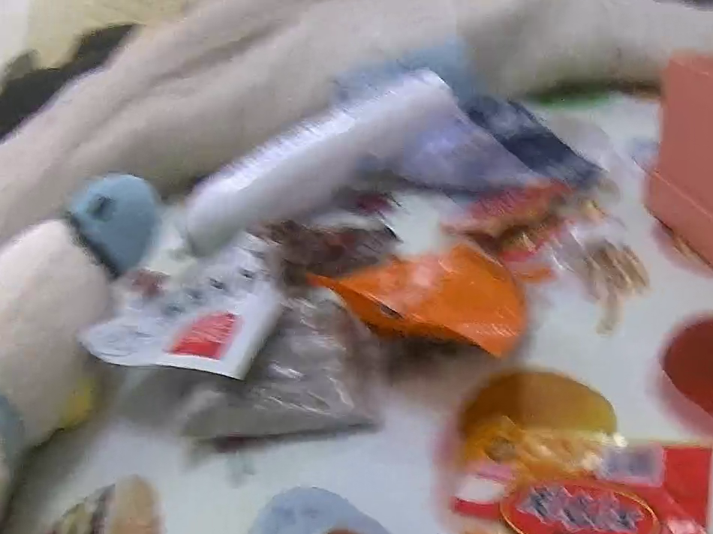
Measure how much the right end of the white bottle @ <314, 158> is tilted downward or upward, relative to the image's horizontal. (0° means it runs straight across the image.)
28° up

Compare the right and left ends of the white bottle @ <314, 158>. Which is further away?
right

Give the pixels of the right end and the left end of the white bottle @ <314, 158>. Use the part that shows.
<453, 96> and <184, 237>

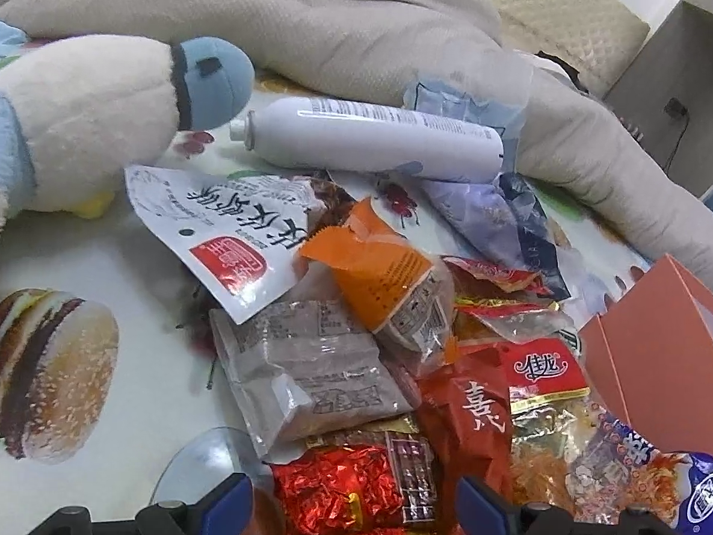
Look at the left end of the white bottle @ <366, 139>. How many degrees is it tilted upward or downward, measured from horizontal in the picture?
7° up

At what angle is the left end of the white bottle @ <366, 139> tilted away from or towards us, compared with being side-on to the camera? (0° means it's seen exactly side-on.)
22° towards

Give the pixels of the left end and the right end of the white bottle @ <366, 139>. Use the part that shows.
<229, 130> and <501, 162>

